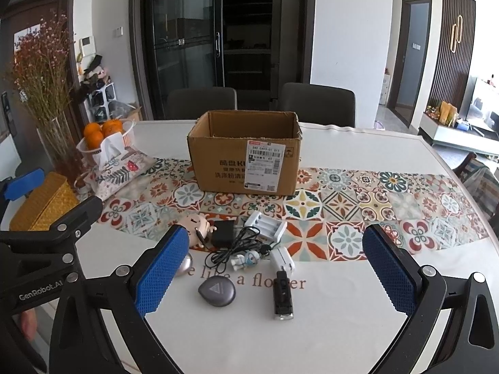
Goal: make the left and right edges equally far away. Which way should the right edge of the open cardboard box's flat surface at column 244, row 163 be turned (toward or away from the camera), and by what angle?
Turn it 10° away from the camera

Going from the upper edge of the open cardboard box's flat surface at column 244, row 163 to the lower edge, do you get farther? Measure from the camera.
Yes

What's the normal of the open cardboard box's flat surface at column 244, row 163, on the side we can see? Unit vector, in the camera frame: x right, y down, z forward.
(-0.12, 0.67, -0.73)

